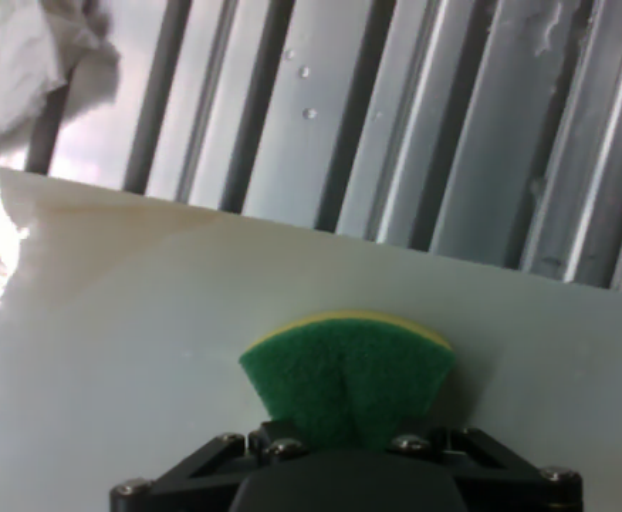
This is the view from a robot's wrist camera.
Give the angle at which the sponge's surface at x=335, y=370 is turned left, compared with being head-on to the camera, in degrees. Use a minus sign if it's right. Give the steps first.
Normal (right, down, forward): x=-0.05, y=-0.57, z=-0.82
Result: 1
